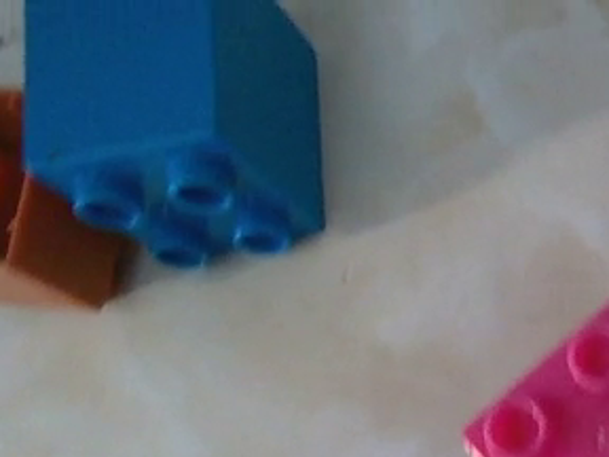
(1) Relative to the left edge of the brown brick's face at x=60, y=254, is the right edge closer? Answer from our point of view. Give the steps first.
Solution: Normal (right, down, forward): (0.85, 0.09, -0.52)
Result: Nope
